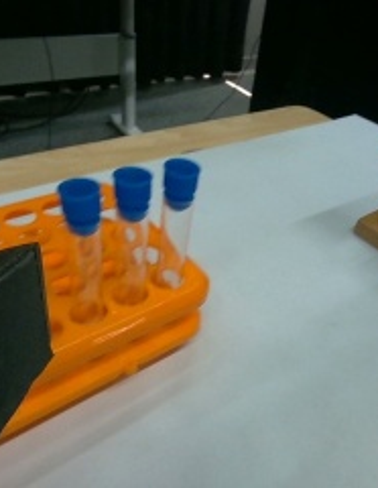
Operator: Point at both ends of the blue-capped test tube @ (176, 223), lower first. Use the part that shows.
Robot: (168, 286) and (185, 158)
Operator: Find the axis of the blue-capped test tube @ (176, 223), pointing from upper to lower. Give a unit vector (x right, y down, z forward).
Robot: x=-0.12, y=0.74, z=0.66
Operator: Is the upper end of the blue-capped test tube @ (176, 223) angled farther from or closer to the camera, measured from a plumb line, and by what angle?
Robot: 4 degrees closer to the camera
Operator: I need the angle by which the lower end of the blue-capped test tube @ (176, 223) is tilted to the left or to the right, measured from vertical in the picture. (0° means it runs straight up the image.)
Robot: 8 degrees to the left
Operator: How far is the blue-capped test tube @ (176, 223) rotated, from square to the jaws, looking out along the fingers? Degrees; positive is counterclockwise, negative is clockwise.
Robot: -11
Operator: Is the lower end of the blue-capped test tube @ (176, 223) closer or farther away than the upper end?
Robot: farther away
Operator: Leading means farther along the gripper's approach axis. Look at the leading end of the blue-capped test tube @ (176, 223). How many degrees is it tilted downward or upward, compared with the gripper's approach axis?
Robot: 66 degrees downward
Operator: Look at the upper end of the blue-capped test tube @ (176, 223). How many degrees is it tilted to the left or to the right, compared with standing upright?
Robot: 3 degrees to the right
